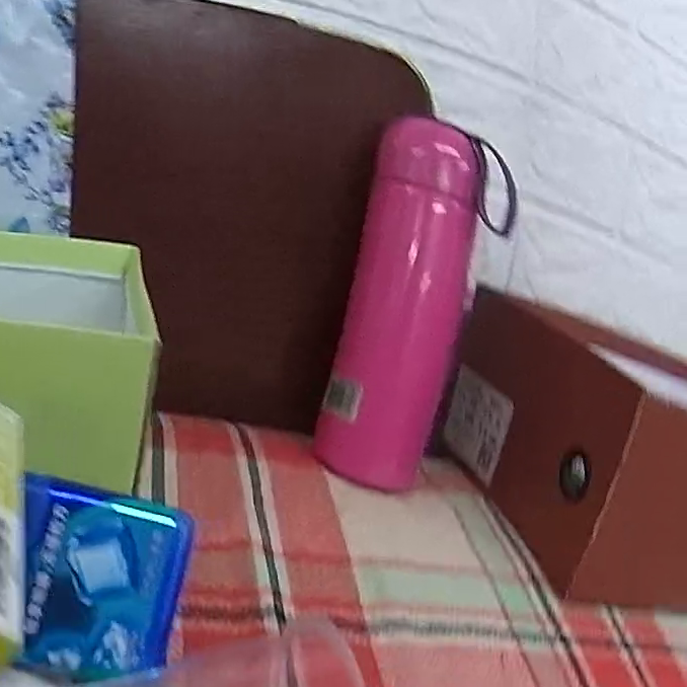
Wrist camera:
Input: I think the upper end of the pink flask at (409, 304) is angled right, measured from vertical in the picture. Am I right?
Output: Yes.
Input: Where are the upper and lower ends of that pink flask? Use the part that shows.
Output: (446, 122) and (353, 482)
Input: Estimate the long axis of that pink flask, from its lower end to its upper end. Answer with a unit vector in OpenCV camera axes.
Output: x=0.32, y=-0.95, z=0.00
